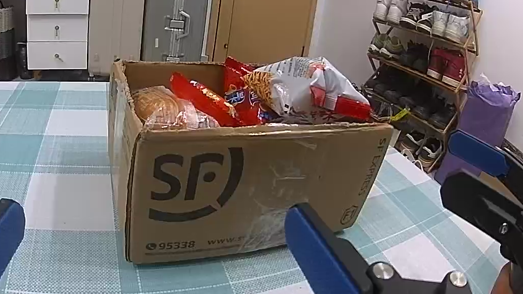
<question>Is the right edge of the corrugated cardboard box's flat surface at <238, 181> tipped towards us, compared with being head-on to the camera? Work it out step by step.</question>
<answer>Normal (right, down, forward): x=0.41, y=0.51, z=-0.76
Result: No.</answer>
